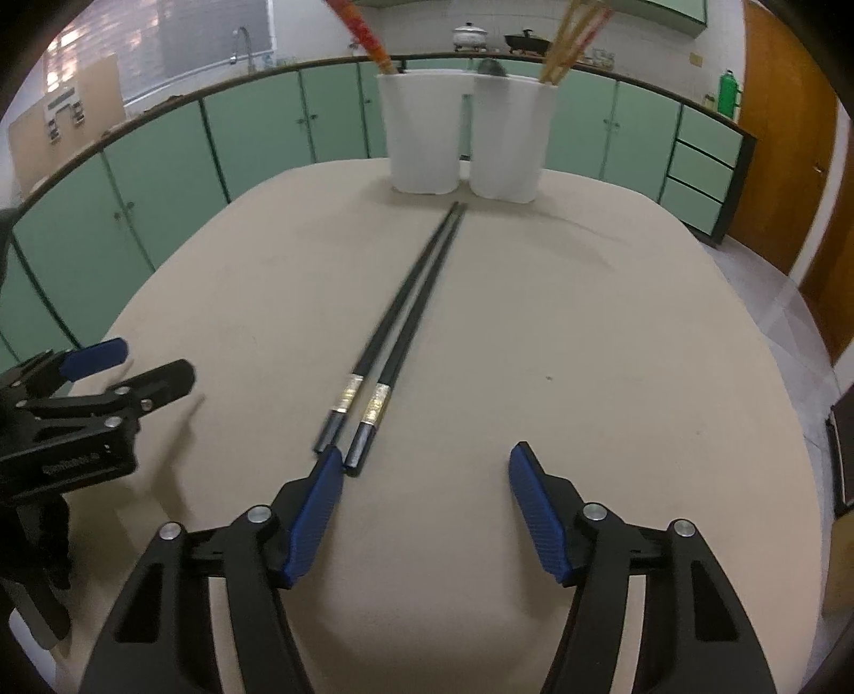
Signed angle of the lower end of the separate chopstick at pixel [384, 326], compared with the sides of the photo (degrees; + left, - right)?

29

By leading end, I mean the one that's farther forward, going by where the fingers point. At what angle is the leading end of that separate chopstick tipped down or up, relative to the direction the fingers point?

36 deg up.

